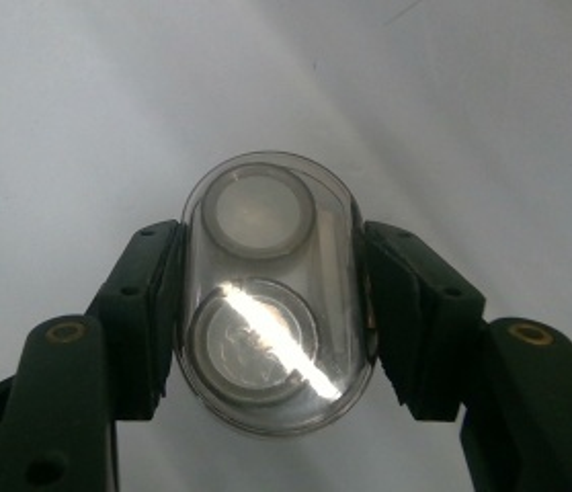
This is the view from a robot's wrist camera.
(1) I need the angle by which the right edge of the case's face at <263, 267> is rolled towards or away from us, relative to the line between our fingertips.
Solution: 0 degrees
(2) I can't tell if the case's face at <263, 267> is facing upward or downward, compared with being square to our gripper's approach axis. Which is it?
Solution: up
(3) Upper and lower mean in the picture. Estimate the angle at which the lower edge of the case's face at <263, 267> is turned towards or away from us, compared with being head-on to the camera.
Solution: towards by 22 degrees
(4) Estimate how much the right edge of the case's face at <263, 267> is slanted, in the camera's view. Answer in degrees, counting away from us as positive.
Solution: 4
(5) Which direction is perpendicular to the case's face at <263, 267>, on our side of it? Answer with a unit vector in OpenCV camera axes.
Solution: [0.11, -0.42, -0.90]
